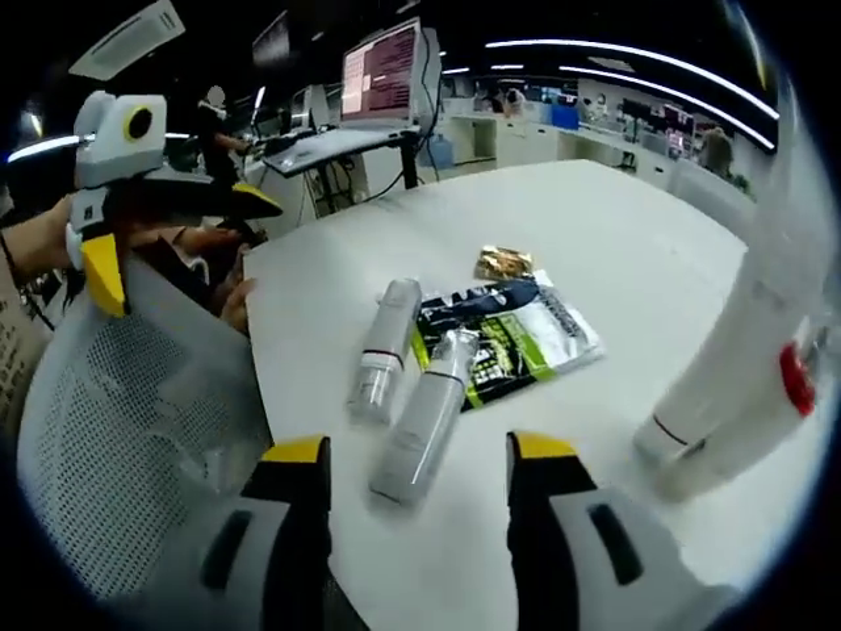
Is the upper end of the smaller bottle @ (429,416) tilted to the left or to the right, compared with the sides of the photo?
right
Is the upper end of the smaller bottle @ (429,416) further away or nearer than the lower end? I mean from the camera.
further away
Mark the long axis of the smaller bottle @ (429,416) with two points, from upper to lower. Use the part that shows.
(463,328) and (393,500)
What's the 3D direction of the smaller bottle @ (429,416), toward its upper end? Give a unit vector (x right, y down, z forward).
(0.36, -0.68, 0.64)
